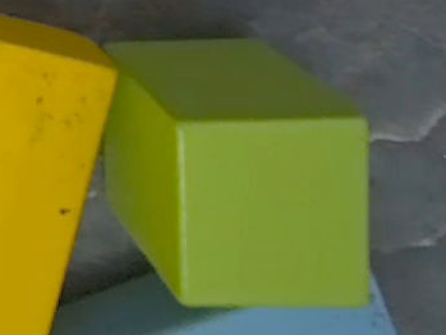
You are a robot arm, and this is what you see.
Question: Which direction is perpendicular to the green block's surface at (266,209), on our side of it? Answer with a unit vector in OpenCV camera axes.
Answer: [0.43, 0.43, -0.79]

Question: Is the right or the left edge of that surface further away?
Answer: Right

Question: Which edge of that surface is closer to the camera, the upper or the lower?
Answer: Upper

